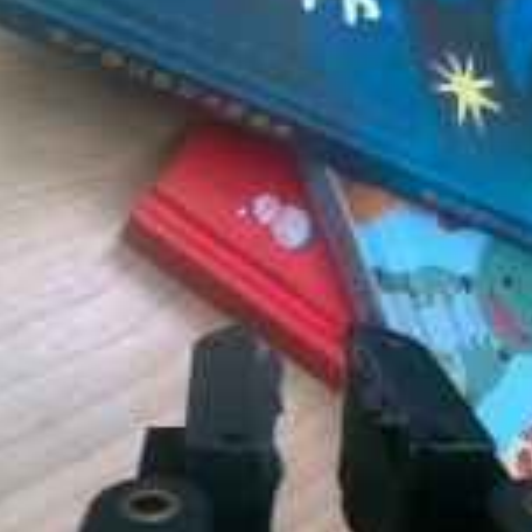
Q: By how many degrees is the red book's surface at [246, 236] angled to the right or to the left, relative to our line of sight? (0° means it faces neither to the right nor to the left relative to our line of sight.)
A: to the right by 23°
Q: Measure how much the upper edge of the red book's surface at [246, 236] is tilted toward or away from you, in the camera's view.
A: away from me by 27°
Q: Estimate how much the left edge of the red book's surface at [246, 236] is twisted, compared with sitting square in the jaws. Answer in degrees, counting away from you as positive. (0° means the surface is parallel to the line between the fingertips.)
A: -19
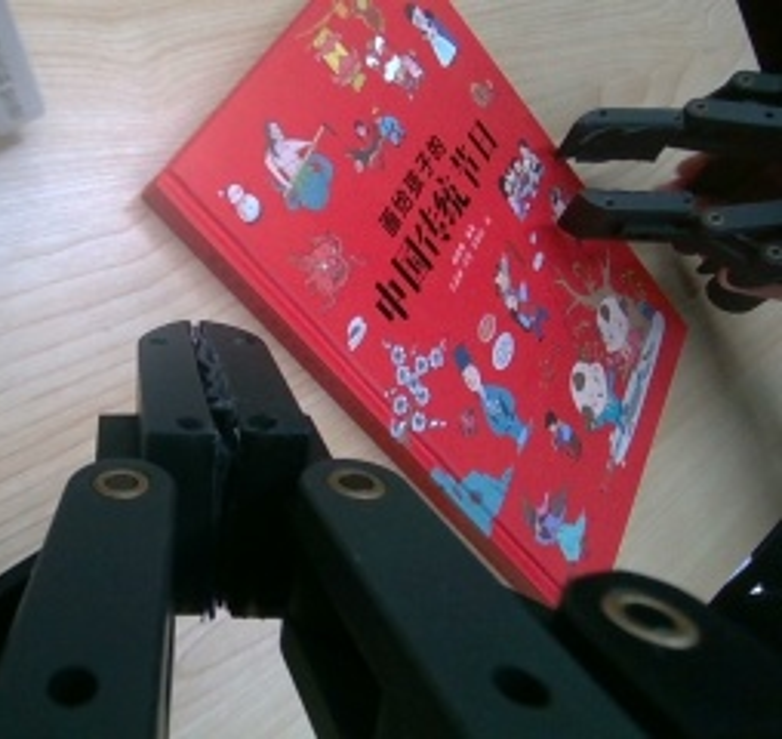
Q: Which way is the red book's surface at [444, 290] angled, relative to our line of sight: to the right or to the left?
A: to the right
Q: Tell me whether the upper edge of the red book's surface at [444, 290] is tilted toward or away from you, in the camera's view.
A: away from me
